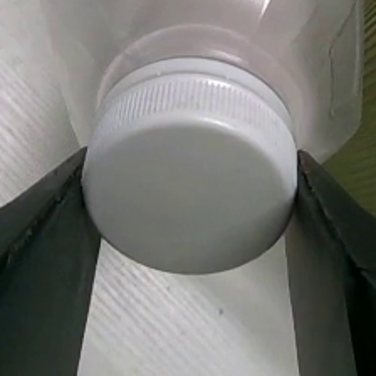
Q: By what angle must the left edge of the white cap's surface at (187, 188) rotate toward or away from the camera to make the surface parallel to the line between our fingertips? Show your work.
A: Normal (right, down, forward): x=-0.04, y=0.53, z=-0.85
Line between the fingertips: x=1.00, y=0.01, z=-0.05
Result: turn it 1 degree away from the camera
